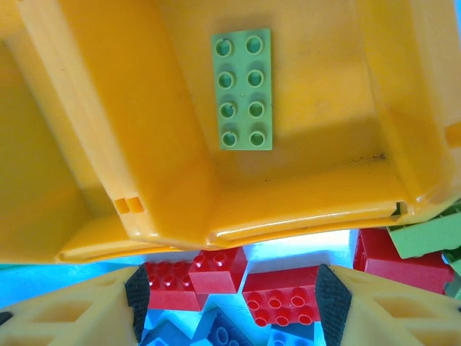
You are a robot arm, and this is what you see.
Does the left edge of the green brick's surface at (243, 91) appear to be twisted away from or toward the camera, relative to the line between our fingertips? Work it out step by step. Normal (right, down, forward): [-0.21, 0.35, -0.91]
Line between the fingertips: [1.00, -0.01, 0.00]
Result: away
